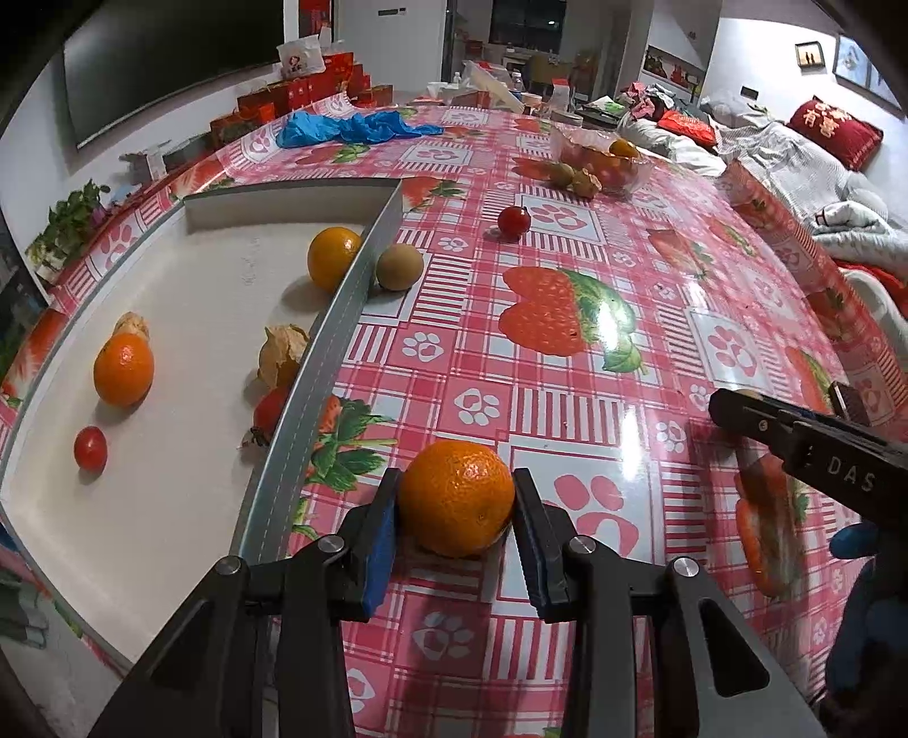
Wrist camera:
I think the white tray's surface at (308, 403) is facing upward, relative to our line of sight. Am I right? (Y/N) N
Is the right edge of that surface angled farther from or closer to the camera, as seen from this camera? Farther
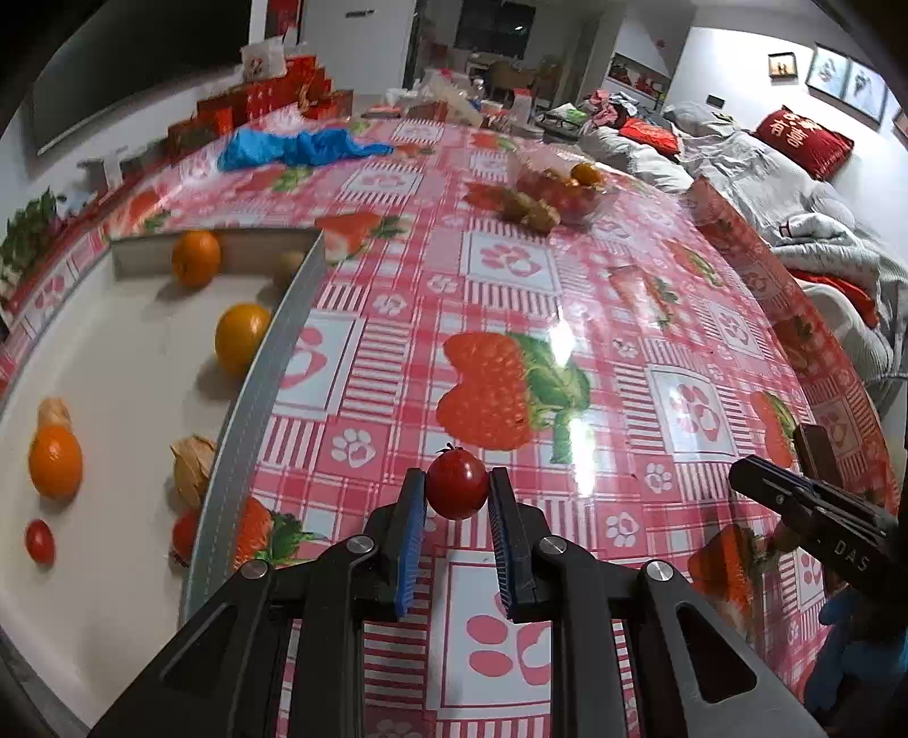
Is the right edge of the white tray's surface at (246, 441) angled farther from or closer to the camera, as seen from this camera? Farther
